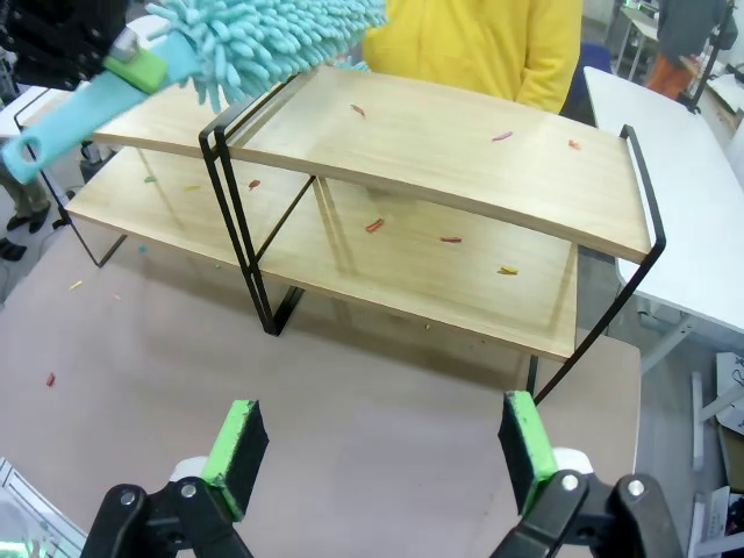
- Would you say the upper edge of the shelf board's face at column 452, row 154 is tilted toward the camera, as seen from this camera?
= no
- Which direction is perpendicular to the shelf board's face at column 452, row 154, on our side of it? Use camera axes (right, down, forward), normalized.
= x=0.03, y=-0.61, z=-0.80
